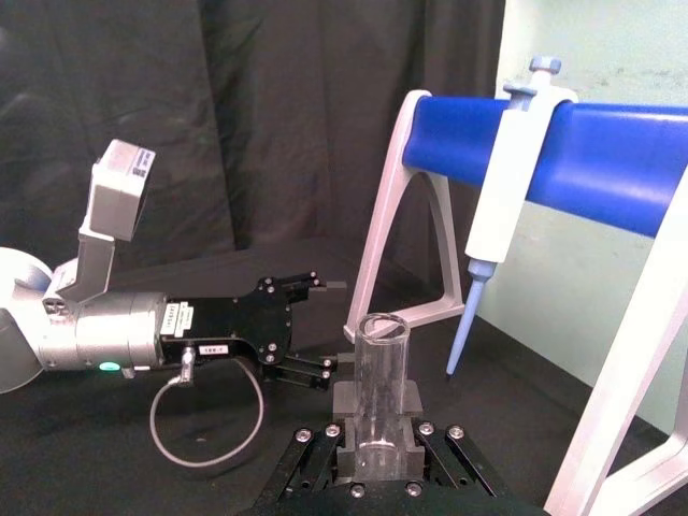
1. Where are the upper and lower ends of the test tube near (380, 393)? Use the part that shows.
(381, 313) and (380, 481)
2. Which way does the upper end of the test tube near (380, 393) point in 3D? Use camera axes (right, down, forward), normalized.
x=-0.01, y=-0.98, z=-0.20
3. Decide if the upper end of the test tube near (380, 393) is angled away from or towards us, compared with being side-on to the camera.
towards
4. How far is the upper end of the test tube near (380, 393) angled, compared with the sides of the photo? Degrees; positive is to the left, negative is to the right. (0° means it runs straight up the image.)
-1
